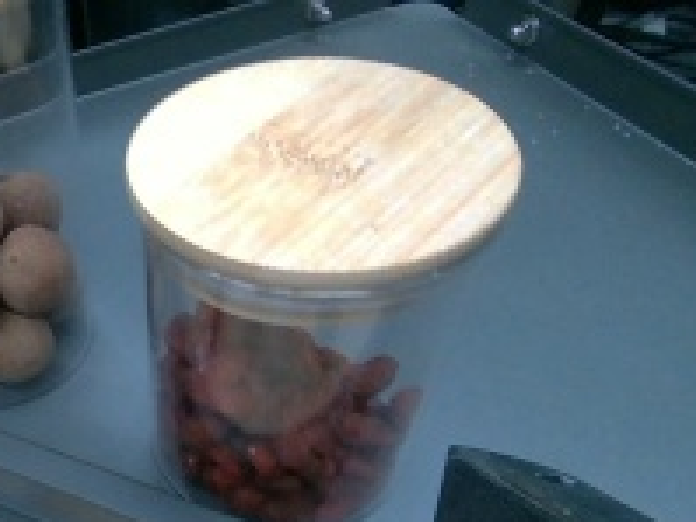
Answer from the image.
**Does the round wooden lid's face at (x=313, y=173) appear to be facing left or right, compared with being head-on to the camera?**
right

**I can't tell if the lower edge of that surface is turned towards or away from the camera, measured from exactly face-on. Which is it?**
towards

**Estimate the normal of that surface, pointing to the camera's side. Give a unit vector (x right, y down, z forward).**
x=0.14, y=-0.76, z=-0.63

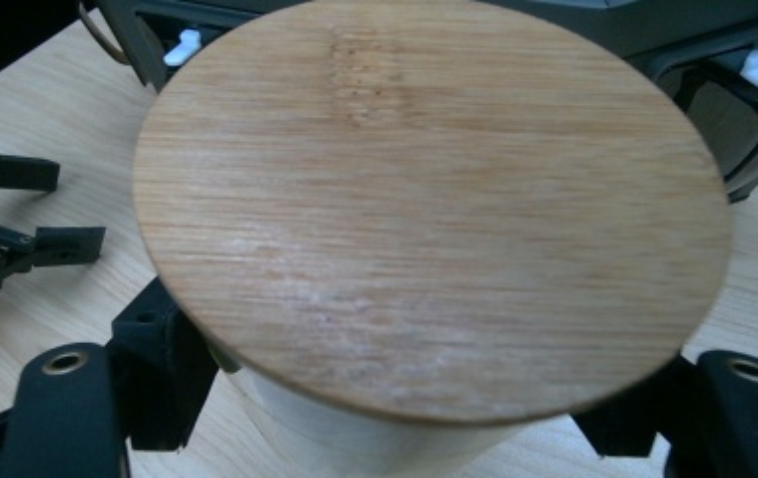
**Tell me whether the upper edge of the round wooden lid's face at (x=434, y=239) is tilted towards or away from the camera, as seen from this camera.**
away

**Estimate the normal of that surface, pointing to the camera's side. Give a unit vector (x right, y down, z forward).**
x=0.11, y=-0.53, z=-0.84

